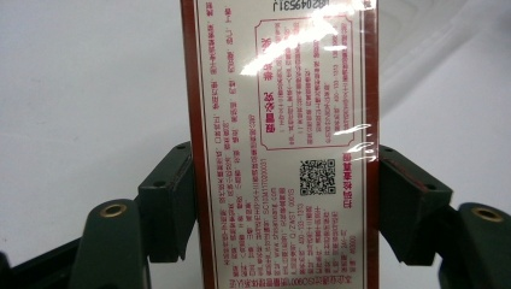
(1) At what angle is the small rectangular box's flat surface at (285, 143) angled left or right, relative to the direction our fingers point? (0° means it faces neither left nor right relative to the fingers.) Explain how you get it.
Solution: Normal (right, down, forward): x=-0.03, y=0.10, z=-0.99
Fingers: x=0.00, y=-0.30, z=0.95
Result: Left by 1°
